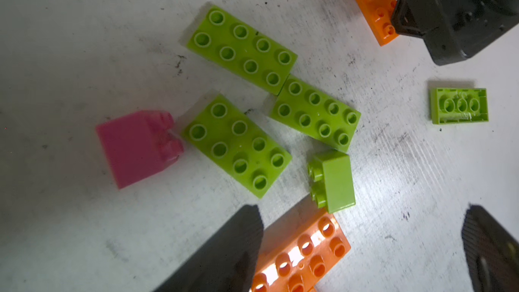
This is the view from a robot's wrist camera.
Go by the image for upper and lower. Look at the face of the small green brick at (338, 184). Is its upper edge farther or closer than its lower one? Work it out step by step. Normal (right, down, forward): x=0.03, y=0.13, z=-0.99
Result: Closer
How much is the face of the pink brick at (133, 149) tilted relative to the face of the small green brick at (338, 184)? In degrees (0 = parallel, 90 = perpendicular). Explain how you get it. Normal (right, down, forward): x=0.04, y=0.15, z=-0.99
Other normal: x=0.03, y=0.13, z=-0.99
Result: 1 deg
